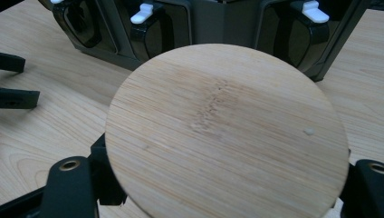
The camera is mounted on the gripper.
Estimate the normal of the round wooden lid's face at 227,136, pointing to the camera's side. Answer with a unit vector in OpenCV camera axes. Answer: [-0.02, -0.59, -0.81]
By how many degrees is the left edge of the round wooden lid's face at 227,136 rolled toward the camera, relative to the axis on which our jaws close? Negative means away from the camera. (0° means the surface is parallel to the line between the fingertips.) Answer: -2
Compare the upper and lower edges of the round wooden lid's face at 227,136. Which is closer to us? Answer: lower
